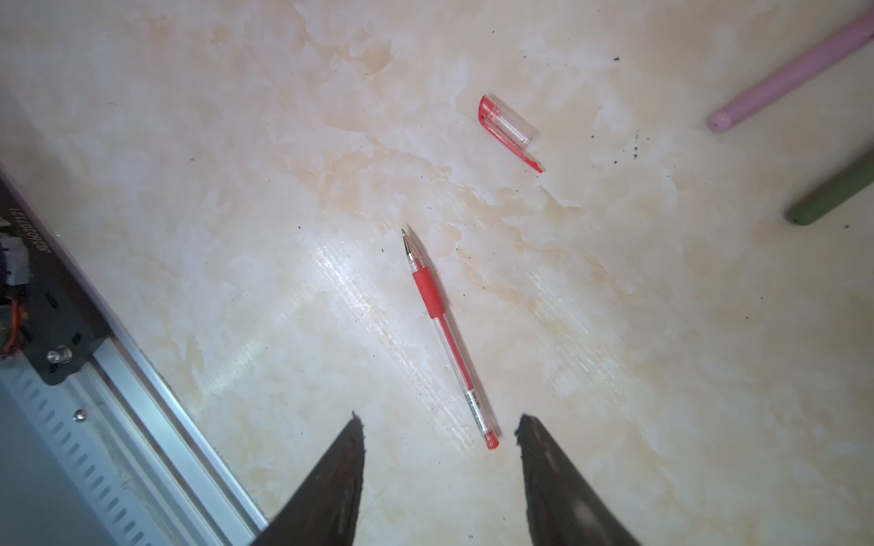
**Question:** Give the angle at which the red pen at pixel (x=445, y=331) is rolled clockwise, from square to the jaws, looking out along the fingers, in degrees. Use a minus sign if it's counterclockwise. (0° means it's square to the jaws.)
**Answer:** -25

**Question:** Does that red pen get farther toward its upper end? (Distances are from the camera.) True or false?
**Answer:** False.

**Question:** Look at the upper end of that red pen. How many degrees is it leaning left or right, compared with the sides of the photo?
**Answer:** Left by 22 degrees.

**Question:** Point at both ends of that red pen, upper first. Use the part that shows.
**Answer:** (x=403, y=229) and (x=493, y=449)

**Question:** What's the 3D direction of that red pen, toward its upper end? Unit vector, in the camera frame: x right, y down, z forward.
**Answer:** x=-0.40, y=-0.91, z=-0.09

